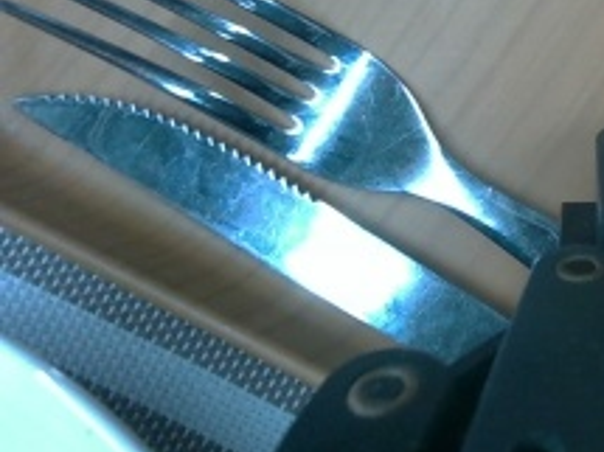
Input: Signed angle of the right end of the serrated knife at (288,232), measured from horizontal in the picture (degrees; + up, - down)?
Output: -31
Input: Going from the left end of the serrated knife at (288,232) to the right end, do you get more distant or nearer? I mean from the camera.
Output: nearer
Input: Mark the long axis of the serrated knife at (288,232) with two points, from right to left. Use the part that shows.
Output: (489,353) and (37,81)
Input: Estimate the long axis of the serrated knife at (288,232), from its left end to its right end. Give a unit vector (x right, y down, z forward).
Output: x=0.80, y=0.54, z=-0.27
